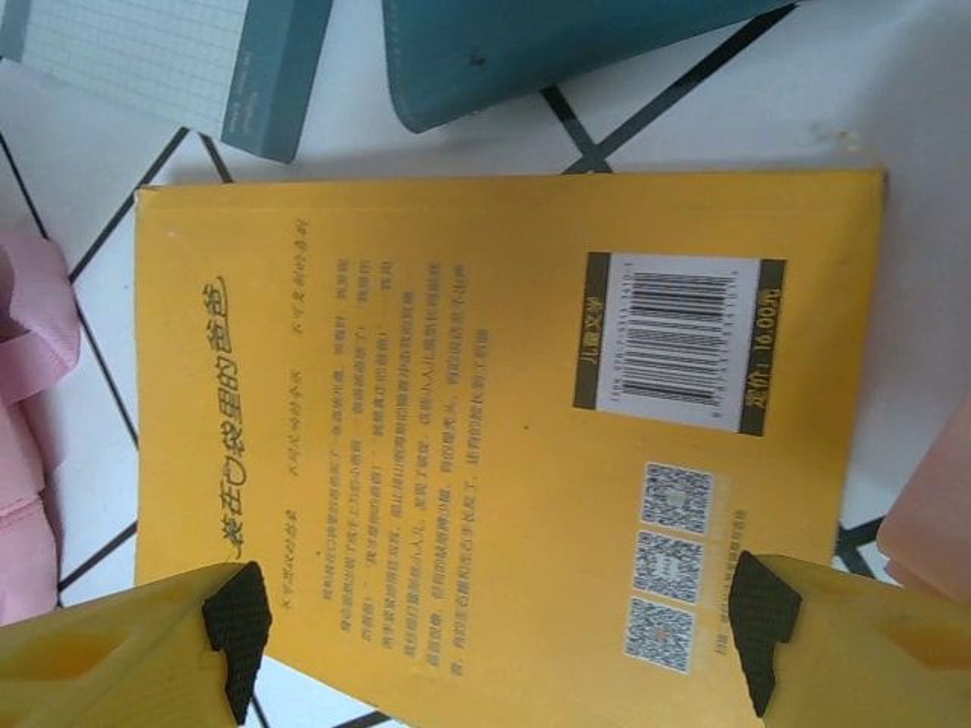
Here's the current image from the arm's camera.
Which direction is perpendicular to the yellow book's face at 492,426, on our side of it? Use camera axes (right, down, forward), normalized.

x=-0.45, y=0.08, z=-0.89

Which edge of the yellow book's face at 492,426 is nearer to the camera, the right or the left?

right

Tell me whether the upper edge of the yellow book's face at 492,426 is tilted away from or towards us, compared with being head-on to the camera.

towards

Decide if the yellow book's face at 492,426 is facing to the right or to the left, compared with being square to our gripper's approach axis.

left

